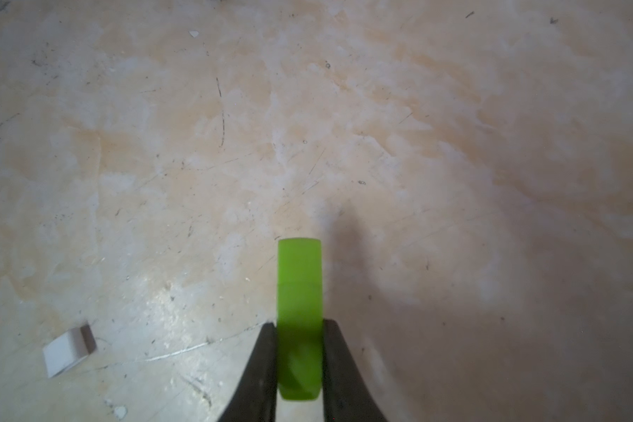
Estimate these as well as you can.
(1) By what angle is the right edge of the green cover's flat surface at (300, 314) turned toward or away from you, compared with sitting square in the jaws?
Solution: away from me by 1°
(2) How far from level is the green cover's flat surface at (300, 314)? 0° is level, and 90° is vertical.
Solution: 6°
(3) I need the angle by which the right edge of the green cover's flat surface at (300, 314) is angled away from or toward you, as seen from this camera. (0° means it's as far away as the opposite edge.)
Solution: away from me by 1°
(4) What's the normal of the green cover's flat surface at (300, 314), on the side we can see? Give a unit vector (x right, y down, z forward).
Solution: x=0.09, y=-0.23, z=-0.97
